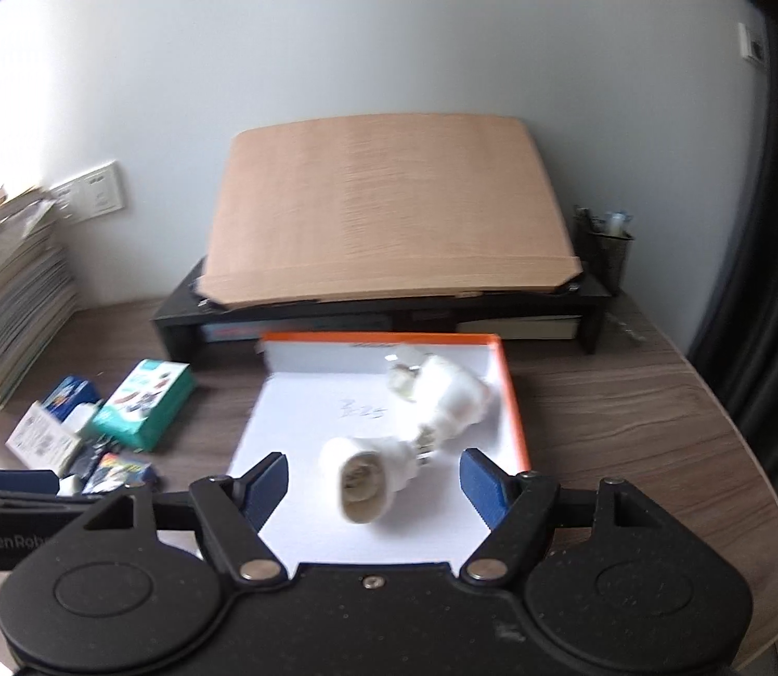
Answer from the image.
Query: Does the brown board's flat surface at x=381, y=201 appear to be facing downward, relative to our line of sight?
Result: No
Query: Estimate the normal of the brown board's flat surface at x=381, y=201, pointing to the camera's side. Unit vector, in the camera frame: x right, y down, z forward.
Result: x=-0.01, y=-0.34, z=-0.94
